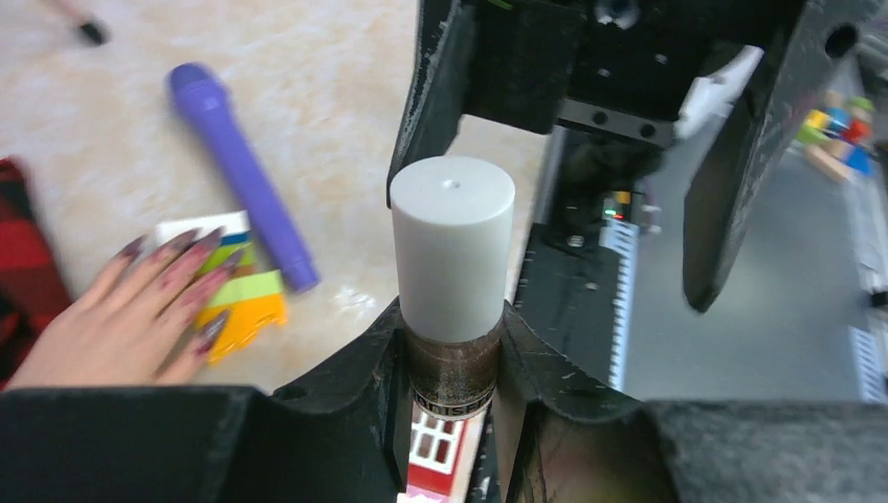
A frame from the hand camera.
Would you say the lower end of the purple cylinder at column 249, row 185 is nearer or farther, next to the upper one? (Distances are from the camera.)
Nearer
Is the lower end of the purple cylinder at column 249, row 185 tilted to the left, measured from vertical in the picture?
No
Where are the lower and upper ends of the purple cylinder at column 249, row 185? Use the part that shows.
column 308, row 288 and column 181, row 65
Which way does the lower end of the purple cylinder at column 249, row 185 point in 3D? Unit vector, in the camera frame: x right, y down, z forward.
(0.53, 0.84, -0.12)
